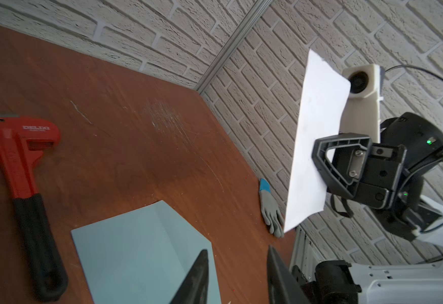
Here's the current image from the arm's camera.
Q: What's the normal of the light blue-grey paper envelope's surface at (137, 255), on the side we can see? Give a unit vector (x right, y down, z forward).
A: (0.64, -0.61, -0.46)
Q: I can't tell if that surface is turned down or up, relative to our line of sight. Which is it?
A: Up.
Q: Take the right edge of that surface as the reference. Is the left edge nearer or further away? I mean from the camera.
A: Nearer.
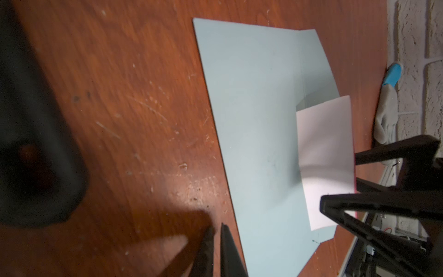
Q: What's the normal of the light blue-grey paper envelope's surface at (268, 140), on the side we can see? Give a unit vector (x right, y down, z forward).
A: (0.57, 0.00, -0.82)
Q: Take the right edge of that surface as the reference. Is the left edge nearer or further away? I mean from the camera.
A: Nearer.
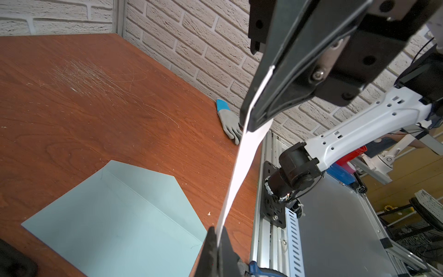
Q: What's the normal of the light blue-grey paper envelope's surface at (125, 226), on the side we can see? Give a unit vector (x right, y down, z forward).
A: (0.47, -0.67, -0.58)
